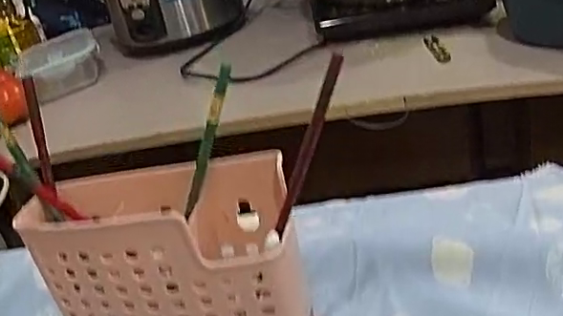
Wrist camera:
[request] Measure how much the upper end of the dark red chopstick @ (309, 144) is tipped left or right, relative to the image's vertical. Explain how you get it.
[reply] Ends: upper (339, 52); lower (278, 235)
Result: 18° right
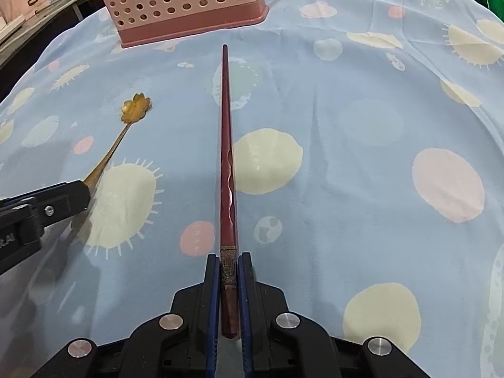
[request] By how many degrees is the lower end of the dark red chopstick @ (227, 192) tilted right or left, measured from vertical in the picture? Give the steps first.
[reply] Ends: lower (230, 338); upper (225, 45)
Result: 1° right
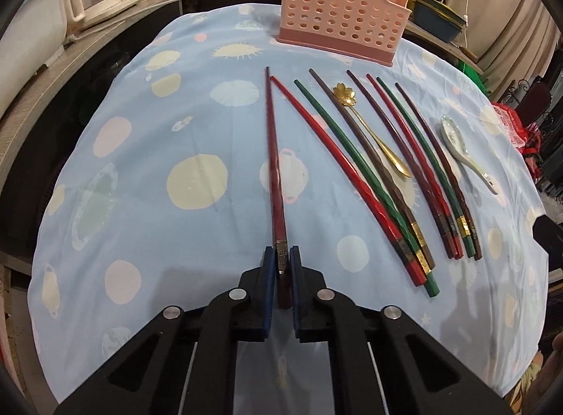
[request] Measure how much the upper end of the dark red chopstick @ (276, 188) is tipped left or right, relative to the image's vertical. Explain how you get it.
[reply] Ends: upper (266, 67); lower (286, 309)
Result: 5° left
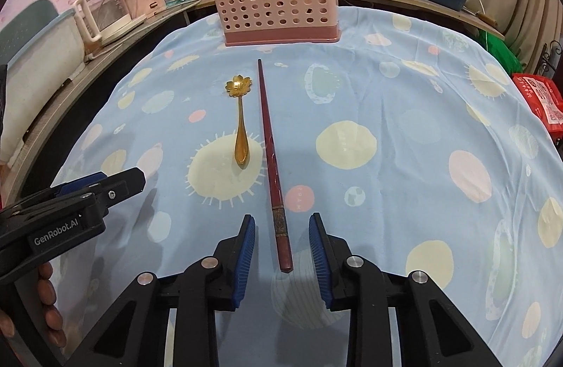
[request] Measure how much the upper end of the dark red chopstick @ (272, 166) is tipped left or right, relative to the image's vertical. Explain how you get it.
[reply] Ends: upper (259, 59); lower (287, 273)
Result: 7° left
